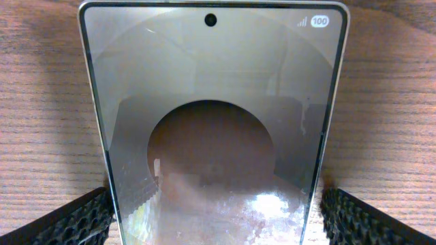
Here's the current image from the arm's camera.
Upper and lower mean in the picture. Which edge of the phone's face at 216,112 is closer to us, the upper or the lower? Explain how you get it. Normal (right, down, forward): [-0.01, 0.35, -0.94]
Result: Upper.
